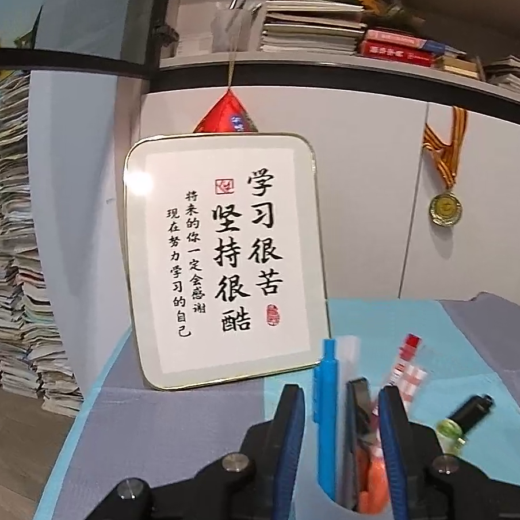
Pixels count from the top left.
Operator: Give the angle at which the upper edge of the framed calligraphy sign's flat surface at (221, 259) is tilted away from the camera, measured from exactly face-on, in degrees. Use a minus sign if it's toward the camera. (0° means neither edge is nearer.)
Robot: 5
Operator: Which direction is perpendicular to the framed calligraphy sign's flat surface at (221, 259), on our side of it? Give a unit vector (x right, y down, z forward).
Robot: x=0.19, y=-0.08, z=-0.98
